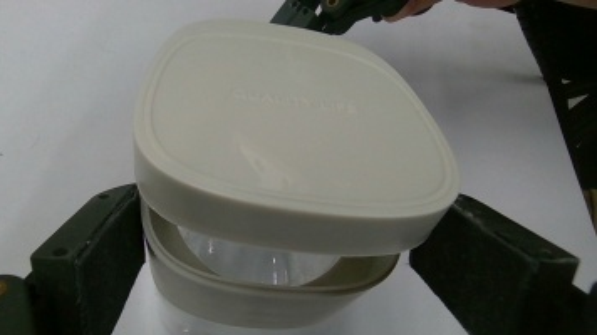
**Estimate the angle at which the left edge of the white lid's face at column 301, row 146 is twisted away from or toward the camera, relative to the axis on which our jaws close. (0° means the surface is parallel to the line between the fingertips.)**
9 deg toward the camera

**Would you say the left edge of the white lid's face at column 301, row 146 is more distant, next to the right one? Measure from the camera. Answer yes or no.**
No

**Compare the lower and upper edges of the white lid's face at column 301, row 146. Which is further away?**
The upper edge

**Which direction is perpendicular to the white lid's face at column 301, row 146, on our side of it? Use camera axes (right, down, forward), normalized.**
(0.27, -0.64, -0.72)

